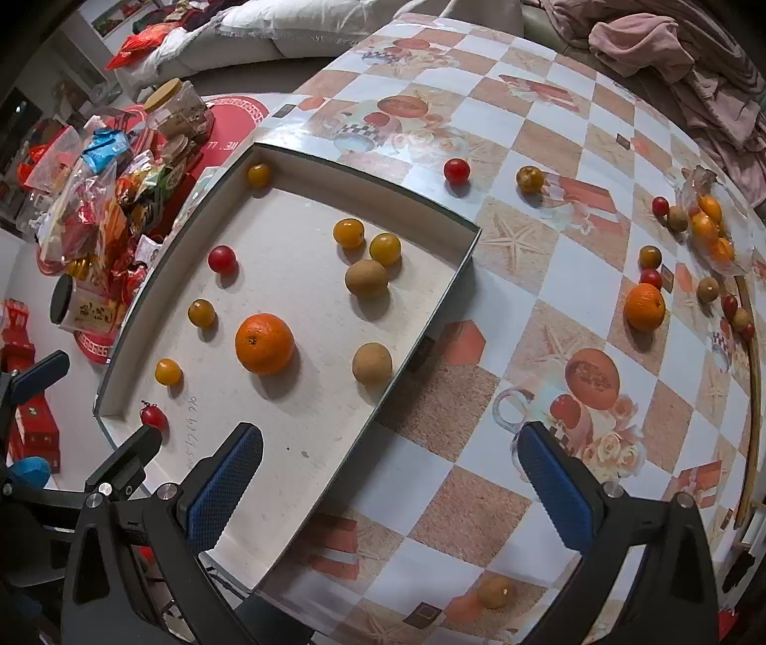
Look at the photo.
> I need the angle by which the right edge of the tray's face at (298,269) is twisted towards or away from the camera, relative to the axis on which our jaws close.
4 degrees towards the camera
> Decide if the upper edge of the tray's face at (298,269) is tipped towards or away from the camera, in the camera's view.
Away from the camera
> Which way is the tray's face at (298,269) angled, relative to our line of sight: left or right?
Left
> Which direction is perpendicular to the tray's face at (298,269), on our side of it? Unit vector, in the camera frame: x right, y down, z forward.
x=-0.09, y=-0.25, z=-0.96
